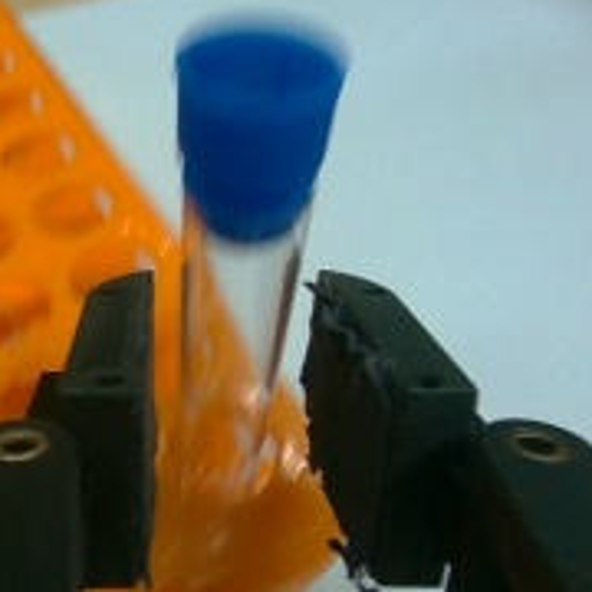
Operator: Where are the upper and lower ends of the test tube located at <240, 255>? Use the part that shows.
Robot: <258, 19> and <223, 479>
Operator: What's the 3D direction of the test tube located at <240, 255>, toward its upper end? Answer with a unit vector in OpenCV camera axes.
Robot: x=0.11, y=-0.68, z=-0.72
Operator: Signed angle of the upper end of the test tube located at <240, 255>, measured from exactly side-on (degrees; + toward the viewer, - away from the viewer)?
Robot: 49
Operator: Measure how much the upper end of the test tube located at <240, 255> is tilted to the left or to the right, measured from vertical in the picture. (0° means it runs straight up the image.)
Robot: 4 deg right
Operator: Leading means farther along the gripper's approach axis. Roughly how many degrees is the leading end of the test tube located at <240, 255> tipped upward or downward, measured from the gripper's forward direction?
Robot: 59 deg down
